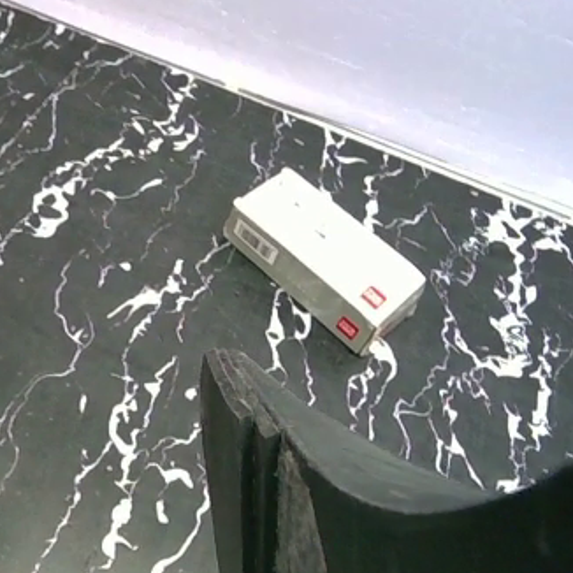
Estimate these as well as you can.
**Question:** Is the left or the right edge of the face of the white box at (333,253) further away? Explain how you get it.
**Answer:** Normal (right, down, forward): (0.27, -0.55, -0.79)
Result: Right

